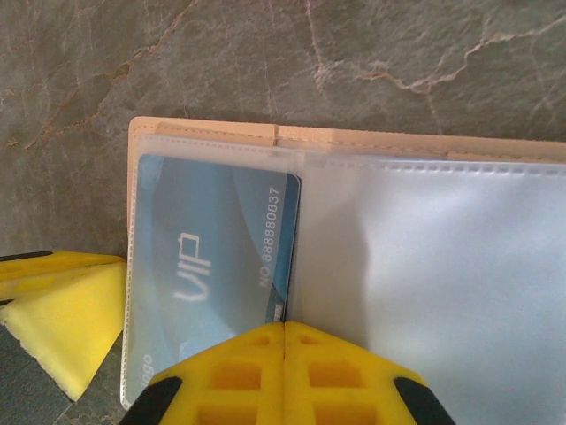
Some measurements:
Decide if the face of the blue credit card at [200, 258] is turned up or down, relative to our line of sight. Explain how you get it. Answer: Normal (right, down, forward): x=-0.46, y=0.08, z=-0.88
Result: Down
